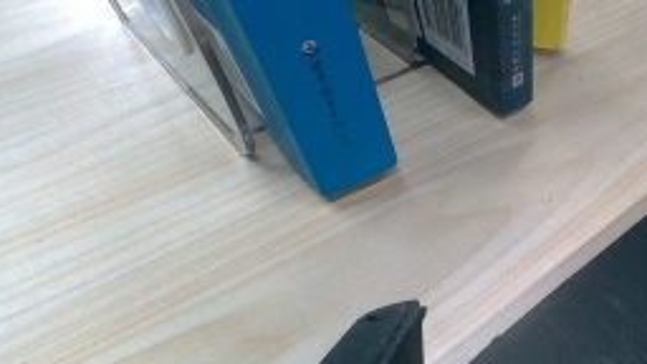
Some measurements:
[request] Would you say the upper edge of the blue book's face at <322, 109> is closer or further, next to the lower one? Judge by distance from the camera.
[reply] closer
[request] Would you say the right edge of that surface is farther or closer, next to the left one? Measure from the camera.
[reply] farther
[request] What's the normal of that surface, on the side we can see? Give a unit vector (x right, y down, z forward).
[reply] (0.27, 0.54, -0.79)
